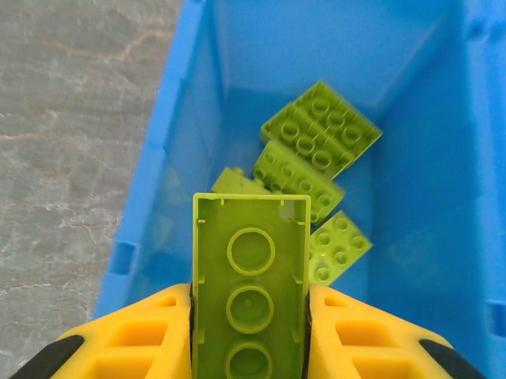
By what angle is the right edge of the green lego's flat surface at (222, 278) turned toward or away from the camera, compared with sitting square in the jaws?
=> away from the camera by 4°
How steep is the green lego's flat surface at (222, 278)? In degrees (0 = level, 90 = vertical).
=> 16°
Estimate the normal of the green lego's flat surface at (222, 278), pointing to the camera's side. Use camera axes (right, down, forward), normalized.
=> (0.06, -0.03, -1.00)
